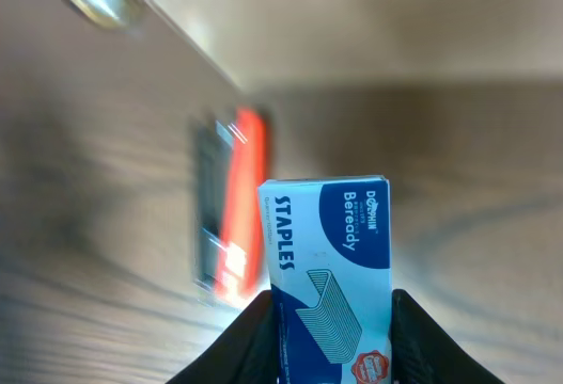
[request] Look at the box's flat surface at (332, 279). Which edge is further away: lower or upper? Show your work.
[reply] Normal (right, down, forward): (-0.13, 0.15, -0.98)
Result: Lower
